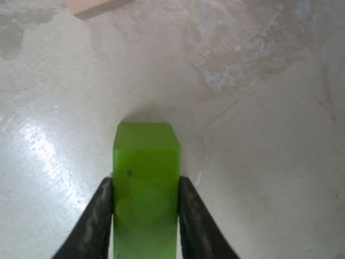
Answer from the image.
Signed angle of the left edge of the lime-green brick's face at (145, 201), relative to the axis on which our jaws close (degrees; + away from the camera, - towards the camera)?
-4
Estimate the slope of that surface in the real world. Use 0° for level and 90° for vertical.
4 degrees
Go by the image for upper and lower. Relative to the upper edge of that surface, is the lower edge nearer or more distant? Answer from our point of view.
More distant
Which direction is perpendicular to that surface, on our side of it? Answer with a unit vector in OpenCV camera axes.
(0.20, 0.30, -0.93)
